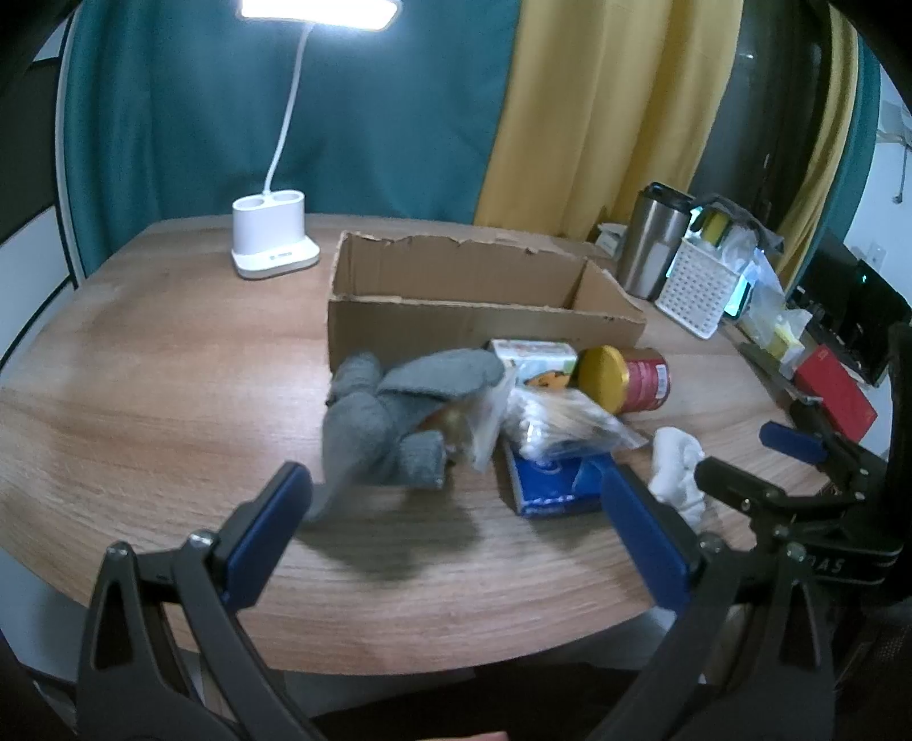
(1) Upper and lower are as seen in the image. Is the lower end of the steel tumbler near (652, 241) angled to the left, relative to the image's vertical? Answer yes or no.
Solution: yes
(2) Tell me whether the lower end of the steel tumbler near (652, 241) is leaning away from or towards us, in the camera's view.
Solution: away from us
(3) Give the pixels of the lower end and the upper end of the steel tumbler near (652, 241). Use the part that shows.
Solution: (630, 295) and (671, 187)
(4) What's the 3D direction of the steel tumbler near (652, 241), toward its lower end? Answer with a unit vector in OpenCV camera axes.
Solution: x=-0.12, y=0.72, z=0.68
